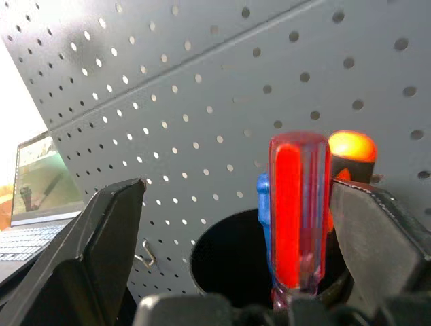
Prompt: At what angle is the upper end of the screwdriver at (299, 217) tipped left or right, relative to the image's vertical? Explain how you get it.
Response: Ends: upper (298, 132); lower (298, 313)
Result: 0 deg

